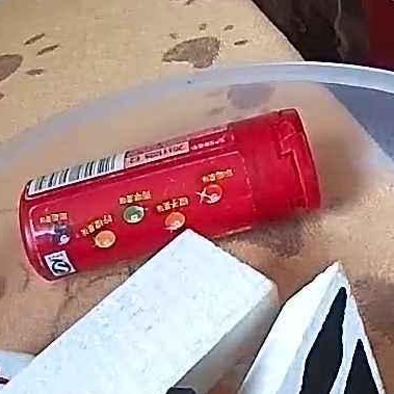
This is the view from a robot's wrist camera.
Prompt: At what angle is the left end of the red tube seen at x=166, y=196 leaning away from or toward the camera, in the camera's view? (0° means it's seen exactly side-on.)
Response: away by 9 degrees

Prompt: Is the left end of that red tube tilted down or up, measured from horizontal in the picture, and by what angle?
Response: down by 16 degrees

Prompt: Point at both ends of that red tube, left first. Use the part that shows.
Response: x=21, y=239 and x=312, y=156

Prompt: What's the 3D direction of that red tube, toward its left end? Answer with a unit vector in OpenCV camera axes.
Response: [-0.96, 0.26, 0.11]

